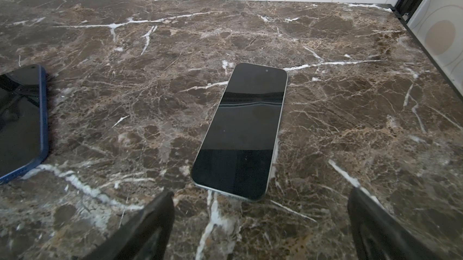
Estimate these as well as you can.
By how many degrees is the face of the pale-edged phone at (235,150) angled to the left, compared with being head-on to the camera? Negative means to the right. 9
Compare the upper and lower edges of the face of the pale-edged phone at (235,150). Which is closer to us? Lower
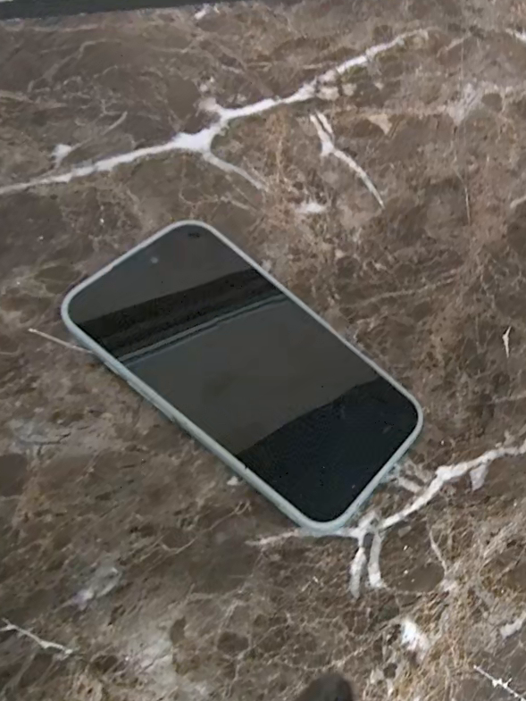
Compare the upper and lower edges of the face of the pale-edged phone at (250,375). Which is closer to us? Lower
